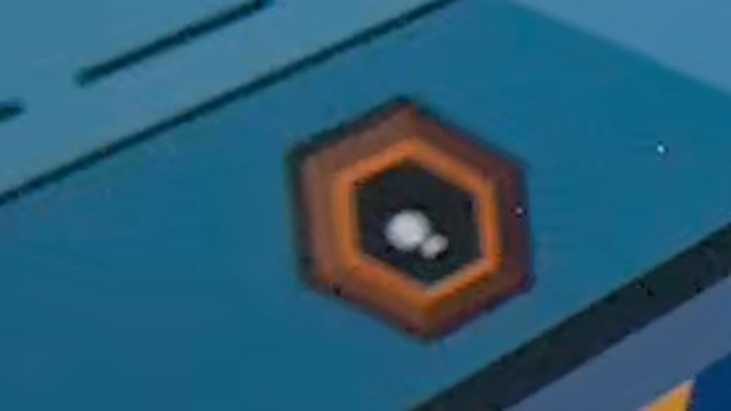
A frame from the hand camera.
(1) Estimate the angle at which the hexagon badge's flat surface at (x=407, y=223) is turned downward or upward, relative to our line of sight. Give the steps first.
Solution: Normal (right, down, forward): (0.57, 0.23, -0.79)
Result: 16° down
